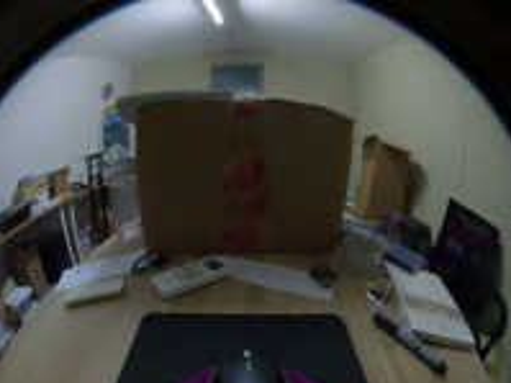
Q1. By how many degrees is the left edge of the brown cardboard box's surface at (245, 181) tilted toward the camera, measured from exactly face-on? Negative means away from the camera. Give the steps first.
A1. Normal (right, down, forward): (0.12, 0.18, -0.98)
Result: 5

